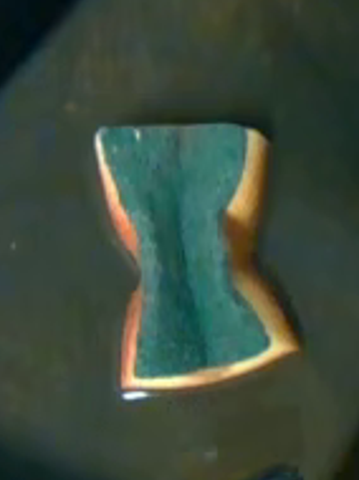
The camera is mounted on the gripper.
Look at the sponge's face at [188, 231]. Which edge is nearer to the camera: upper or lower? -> the lower edge
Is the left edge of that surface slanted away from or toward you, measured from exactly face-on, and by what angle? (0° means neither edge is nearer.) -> away from me by 2°
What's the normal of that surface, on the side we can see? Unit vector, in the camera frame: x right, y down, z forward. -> x=-0.04, y=-0.21, z=-0.98
